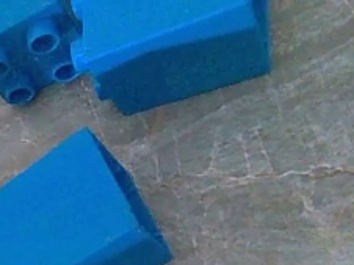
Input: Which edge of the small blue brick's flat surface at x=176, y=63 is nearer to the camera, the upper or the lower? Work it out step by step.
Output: Normal (right, down, forward): (0.09, 0.89, -0.45)
Result: Upper.
